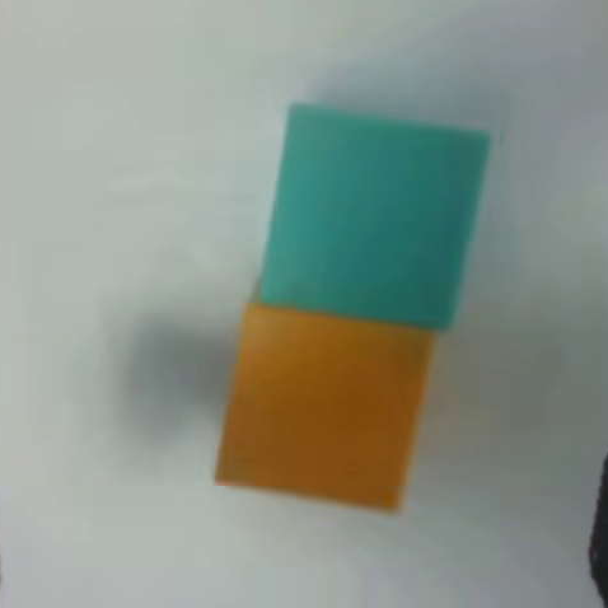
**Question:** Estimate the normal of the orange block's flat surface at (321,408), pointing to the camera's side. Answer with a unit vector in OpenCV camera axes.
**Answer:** [0.02, 0.15, -0.99]

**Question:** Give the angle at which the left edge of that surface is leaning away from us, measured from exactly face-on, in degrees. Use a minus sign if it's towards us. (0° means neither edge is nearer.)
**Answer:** -2

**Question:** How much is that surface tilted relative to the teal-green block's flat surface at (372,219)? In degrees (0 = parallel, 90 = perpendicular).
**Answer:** 3°

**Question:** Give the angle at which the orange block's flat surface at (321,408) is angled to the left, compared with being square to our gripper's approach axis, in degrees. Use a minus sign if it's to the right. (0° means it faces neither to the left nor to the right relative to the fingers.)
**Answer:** 4

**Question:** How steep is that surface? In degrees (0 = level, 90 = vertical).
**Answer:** 3°

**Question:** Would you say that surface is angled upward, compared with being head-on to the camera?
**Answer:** No

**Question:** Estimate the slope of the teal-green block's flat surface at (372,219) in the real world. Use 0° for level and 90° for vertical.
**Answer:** 1°

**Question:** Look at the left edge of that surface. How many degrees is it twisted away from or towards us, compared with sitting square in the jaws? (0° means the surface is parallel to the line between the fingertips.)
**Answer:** 4° away from us

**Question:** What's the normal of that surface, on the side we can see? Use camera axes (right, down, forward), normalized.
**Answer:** [0.02, 0.10, -0.99]

